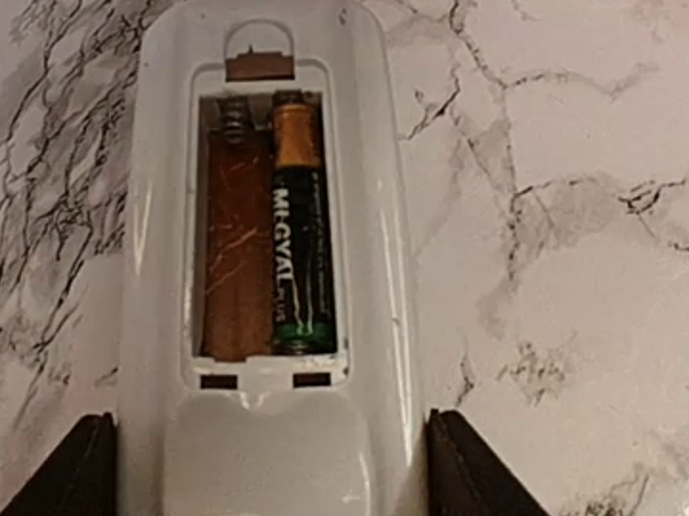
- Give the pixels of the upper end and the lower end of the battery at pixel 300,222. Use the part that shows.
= 295,91 and 304,353
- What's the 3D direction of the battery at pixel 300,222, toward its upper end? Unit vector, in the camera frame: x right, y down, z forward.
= x=-0.06, y=-0.95, z=0.29
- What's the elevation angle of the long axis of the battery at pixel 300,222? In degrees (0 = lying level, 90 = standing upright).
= 9 degrees
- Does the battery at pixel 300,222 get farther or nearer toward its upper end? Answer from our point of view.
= farther
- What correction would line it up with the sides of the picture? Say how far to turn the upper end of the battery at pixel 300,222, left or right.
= turn it 2 degrees right
